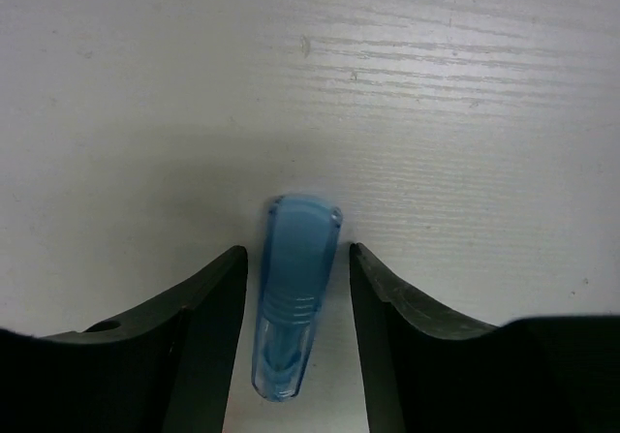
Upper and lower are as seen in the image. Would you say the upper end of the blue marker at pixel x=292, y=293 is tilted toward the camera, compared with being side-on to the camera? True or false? true
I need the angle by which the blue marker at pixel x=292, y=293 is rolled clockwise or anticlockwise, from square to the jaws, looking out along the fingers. 14 deg clockwise
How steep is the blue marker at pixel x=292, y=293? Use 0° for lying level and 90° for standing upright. 0 deg
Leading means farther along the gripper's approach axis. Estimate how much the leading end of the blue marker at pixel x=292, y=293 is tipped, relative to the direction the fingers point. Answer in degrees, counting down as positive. -50
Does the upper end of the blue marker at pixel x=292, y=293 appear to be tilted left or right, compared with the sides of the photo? right
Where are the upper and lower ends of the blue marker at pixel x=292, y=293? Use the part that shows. x=309, y=196 and x=272, y=401
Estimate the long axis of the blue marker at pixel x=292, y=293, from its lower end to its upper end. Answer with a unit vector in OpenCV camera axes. [0.18, -0.96, -0.21]
